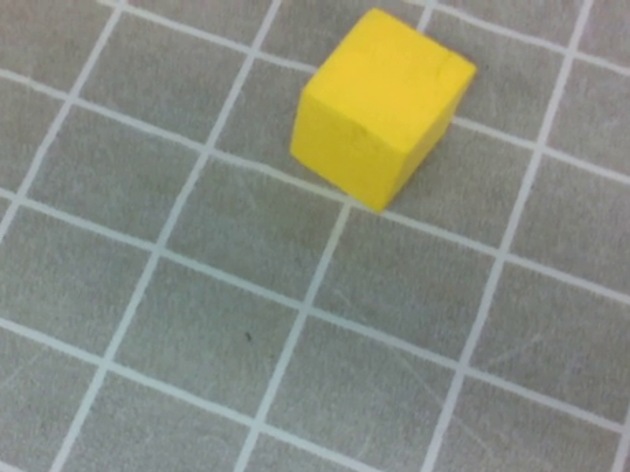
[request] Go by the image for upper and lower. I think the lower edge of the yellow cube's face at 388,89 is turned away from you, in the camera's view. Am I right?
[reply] nope
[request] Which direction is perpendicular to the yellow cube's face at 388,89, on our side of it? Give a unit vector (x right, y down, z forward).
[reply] x=0.12, y=-0.42, z=-0.90
